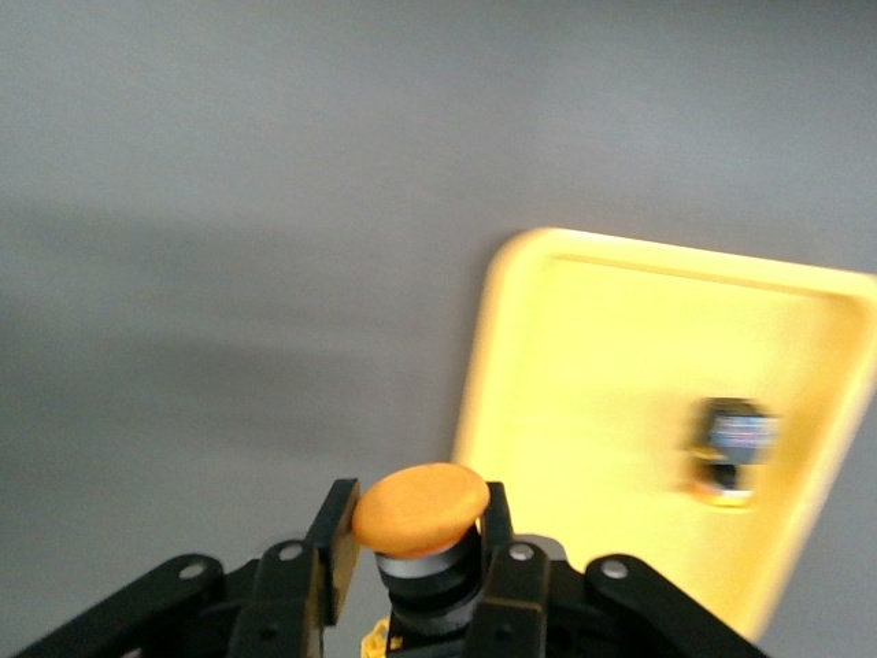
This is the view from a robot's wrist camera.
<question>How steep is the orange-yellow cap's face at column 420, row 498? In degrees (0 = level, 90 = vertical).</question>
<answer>88°.</answer>
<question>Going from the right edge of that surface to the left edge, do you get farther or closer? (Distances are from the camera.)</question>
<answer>Farther.</answer>
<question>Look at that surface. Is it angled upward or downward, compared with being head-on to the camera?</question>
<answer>Up.</answer>
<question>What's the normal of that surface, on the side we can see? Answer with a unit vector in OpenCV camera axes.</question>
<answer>x=-0.15, y=-0.94, z=-0.30</answer>
